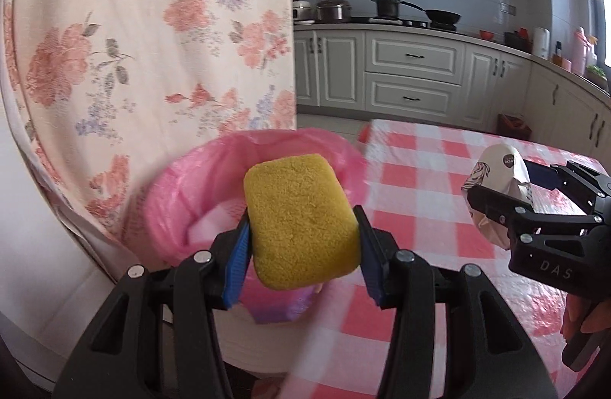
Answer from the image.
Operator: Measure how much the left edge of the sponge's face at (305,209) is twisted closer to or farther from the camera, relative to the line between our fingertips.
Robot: farther by 4°
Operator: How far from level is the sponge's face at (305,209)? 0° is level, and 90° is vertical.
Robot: 15°
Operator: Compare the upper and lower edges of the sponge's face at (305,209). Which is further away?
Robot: upper
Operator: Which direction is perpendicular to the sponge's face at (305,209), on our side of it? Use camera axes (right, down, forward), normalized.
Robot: (-0.04, -0.53, -0.85)
